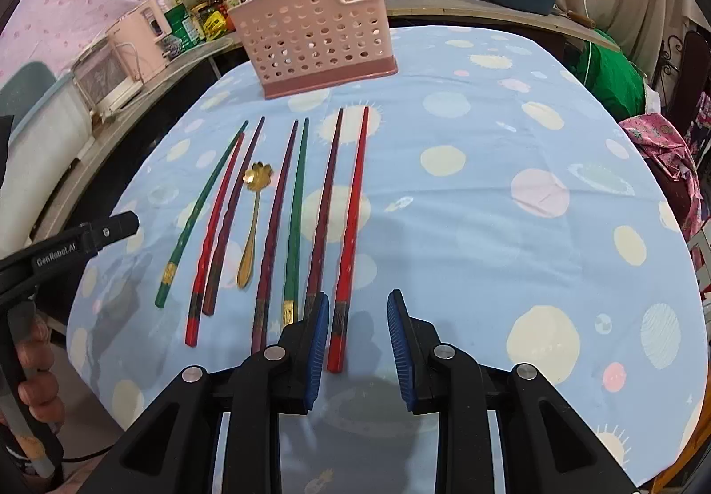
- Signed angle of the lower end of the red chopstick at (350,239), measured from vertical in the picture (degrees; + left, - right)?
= 7
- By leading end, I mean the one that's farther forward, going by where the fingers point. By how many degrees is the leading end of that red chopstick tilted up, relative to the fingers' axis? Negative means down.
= 42
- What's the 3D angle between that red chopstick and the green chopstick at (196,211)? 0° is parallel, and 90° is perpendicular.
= 2°
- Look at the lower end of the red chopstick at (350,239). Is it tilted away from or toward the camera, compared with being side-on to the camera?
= toward
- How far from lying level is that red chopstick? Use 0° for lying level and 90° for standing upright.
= 0°
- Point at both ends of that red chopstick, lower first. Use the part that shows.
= (334,372) and (366,106)
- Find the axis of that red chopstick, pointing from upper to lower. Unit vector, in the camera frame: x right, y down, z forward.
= (-0.09, 0.86, -0.51)
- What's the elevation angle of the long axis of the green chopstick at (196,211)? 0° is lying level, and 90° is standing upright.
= 1°
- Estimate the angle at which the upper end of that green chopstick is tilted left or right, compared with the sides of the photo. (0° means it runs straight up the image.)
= right by 26°
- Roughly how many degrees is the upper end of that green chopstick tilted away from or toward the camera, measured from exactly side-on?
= away by 30°
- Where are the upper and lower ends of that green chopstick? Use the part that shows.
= (247,120) and (158,307)
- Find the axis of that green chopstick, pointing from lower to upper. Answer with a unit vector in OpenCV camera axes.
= (0.12, -0.87, 0.49)
